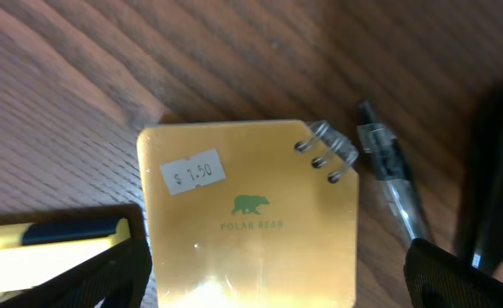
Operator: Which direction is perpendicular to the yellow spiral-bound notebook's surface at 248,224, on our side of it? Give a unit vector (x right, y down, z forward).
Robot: [-0.04, 0.19, -0.98]
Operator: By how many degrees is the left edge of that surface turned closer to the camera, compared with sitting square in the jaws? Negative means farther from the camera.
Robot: 3
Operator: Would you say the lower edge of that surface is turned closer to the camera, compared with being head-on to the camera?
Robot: Nope.
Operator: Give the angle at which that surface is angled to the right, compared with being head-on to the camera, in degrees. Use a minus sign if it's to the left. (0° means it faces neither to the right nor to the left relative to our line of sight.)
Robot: -3
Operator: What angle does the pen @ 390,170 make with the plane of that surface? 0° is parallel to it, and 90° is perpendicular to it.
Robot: 0°.
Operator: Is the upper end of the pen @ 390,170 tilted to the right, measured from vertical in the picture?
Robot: Nope.
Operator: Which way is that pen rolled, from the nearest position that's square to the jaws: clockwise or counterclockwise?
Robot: CCW.
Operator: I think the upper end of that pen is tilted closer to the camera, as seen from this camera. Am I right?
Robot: Yep.
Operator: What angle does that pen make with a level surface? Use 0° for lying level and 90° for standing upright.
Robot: 1°.
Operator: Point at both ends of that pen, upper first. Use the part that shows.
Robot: 361,102 and 423,245
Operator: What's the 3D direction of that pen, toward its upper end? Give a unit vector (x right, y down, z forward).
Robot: [-0.47, -0.87, -0.15]
